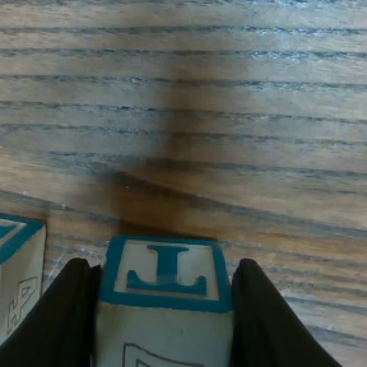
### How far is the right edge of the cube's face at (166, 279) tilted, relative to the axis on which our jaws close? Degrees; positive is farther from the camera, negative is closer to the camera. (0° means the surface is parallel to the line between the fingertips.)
2

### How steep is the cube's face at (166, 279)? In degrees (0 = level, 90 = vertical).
85 deg

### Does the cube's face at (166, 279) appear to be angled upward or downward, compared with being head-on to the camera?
upward

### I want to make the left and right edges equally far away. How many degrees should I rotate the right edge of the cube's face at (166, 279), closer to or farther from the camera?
turn it 7 deg closer to the camera

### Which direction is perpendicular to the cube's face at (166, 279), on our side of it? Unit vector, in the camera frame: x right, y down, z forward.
[0.07, -0.94, -0.34]

